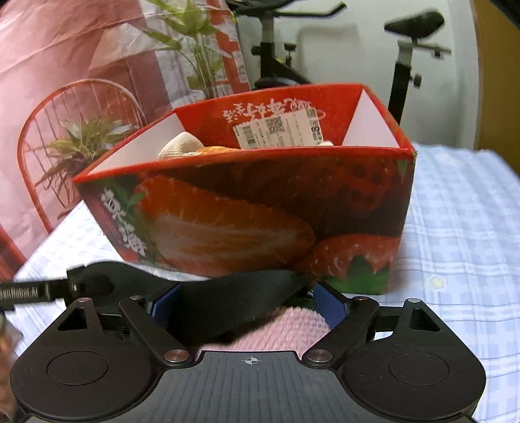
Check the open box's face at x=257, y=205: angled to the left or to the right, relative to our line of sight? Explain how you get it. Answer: Normal (right, down, forward): [-0.28, 0.62, -0.74]
Result: left
